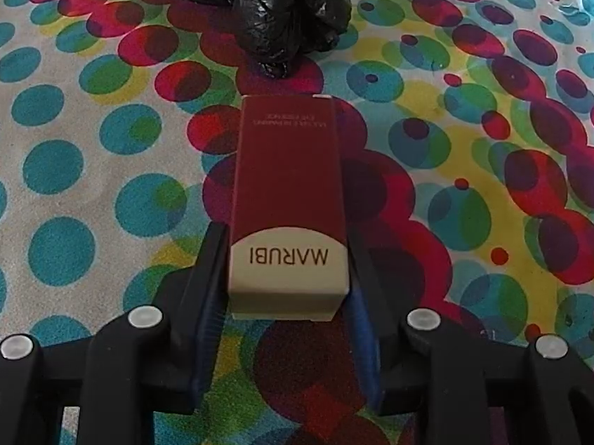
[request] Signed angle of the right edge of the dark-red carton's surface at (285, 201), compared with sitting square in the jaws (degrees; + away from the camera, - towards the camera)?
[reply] 1
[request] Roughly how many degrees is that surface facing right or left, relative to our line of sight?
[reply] 2° right.
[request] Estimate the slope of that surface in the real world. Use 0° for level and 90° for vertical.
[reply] 1°.
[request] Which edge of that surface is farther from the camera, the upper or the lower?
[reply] The upper edge.
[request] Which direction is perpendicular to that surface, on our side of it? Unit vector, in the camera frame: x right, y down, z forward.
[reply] [0.05, -0.45, -0.89]
